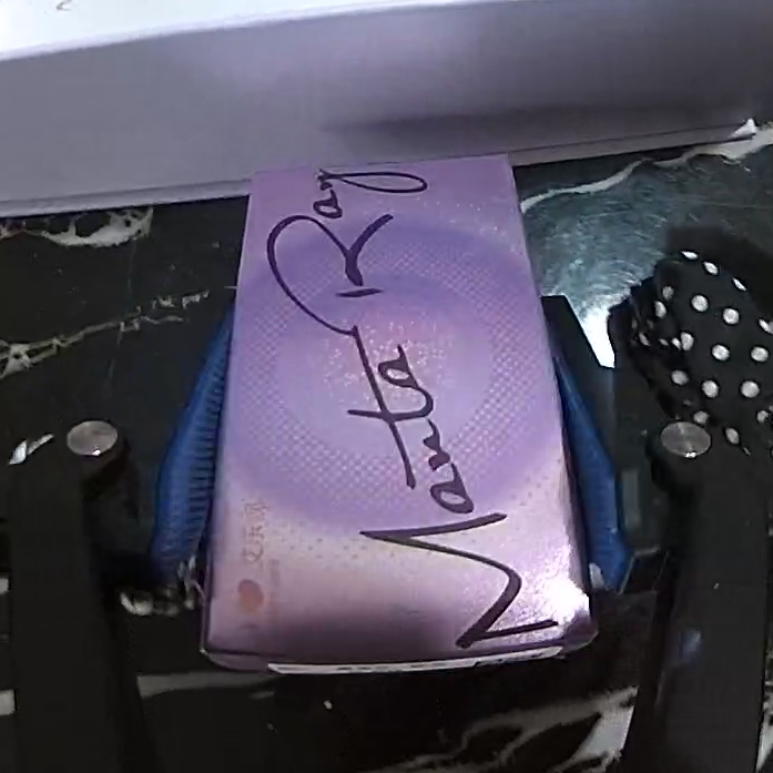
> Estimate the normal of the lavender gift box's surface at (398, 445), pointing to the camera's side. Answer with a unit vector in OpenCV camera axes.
[-0.01, -0.43, -0.90]
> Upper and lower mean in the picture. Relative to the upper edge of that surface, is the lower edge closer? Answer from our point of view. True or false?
true
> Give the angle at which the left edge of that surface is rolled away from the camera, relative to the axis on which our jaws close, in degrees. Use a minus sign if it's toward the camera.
2
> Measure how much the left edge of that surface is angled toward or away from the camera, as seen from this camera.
0°
